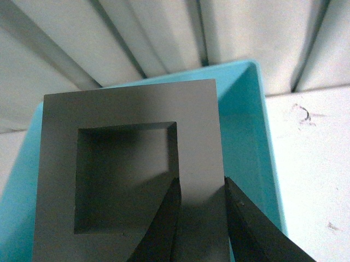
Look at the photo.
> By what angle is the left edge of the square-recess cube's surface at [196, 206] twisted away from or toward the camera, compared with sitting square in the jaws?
Away by 6 deg
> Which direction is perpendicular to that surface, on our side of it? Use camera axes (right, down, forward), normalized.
(-0.09, -0.22, -0.97)
